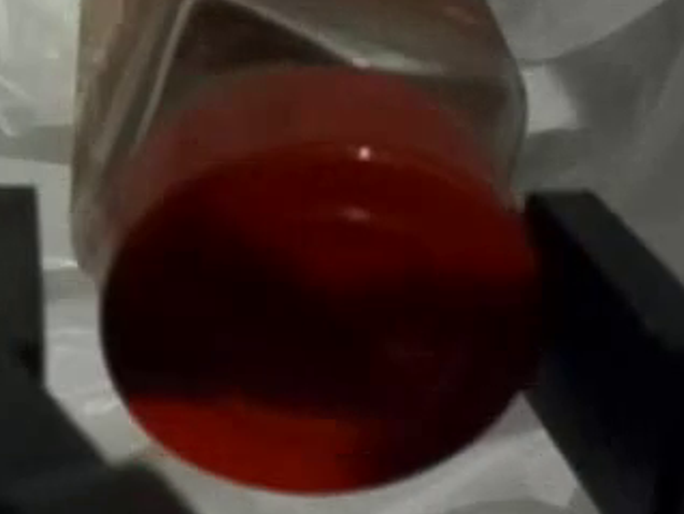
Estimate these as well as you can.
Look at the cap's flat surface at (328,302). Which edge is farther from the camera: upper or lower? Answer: The lower edge
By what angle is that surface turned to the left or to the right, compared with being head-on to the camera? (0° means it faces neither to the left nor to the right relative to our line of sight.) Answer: To the right by 3°
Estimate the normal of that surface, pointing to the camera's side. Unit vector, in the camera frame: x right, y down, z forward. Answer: (0.05, 0.50, -0.86)
